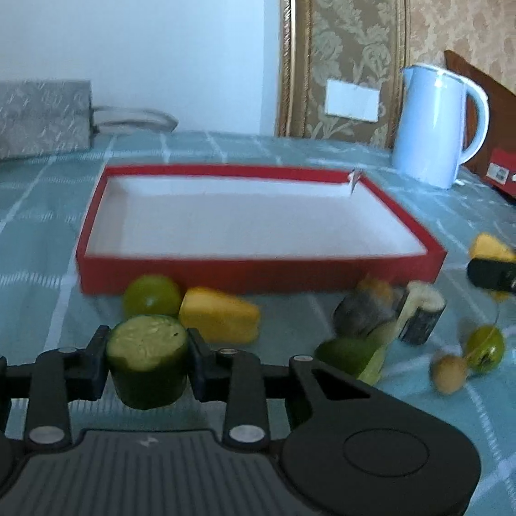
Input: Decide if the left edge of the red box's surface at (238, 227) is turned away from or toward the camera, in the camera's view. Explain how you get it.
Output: Normal (right, down, forward): x=0.17, y=-0.82, z=-0.55
Result: toward the camera
